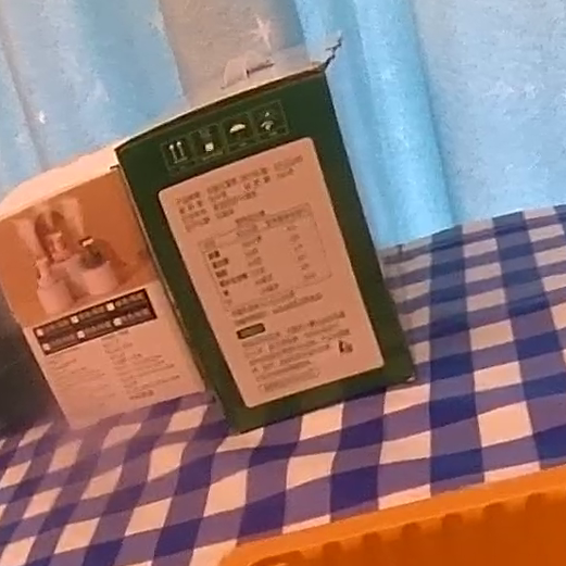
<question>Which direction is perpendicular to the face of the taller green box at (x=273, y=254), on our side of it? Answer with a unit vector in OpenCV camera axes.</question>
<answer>[-0.09, 0.37, -0.92]</answer>
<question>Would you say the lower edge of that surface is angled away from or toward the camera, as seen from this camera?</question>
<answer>Away</answer>
